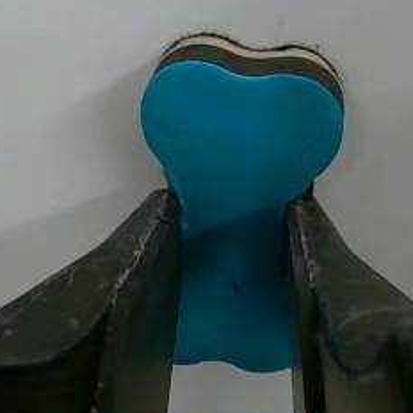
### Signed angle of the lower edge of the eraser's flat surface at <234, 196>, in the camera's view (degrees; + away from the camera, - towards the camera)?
27

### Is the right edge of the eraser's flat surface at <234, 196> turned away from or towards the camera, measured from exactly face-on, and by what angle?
4° towards the camera

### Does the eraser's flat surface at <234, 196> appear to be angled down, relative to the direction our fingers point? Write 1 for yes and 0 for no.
0

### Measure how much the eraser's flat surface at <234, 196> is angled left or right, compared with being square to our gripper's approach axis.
1° left

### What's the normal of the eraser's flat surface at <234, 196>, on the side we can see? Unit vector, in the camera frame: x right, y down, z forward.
[-0.09, 0.47, -0.88]

